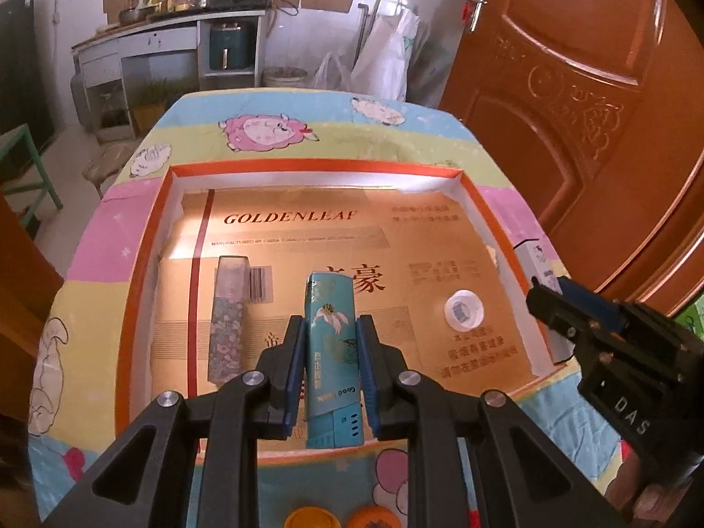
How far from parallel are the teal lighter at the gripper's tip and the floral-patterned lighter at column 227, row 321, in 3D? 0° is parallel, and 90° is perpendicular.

1 deg

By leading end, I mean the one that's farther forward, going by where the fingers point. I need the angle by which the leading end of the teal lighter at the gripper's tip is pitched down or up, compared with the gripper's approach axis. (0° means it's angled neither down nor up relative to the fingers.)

41 deg up

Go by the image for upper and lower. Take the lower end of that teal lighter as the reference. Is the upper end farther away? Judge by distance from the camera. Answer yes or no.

yes

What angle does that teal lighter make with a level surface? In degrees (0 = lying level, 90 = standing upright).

5 deg

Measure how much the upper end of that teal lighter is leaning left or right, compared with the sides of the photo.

3 deg left

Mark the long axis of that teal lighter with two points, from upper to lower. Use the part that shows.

column 329, row 271 and column 337, row 448

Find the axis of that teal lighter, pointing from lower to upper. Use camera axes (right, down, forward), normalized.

x=-0.08, y=-0.85, z=0.52

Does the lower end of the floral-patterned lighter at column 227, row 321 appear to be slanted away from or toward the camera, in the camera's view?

toward

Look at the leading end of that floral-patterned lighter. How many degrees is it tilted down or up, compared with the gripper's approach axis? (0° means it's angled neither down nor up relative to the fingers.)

42 deg up

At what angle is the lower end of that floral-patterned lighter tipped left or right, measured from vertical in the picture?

5 deg left

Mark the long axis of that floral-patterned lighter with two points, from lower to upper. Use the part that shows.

column 223, row 387 and column 235, row 255

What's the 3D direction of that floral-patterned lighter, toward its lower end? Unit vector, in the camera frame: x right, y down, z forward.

x=0.09, y=0.86, z=-0.50

